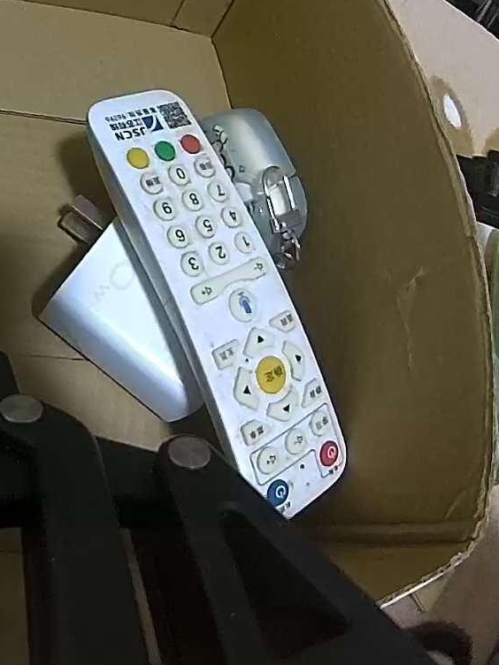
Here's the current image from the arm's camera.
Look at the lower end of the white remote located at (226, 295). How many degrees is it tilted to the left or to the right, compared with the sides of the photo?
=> Right by 23°
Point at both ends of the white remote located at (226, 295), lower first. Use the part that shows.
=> (300, 511) and (121, 88)
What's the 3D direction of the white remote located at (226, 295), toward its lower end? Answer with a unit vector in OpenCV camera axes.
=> (0.42, 0.91, -0.03)
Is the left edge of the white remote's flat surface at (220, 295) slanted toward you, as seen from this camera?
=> Yep
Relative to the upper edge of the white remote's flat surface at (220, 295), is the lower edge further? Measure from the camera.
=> Nope
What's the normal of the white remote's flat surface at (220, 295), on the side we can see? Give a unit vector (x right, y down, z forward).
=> (0.51, -0.25, -0.82)
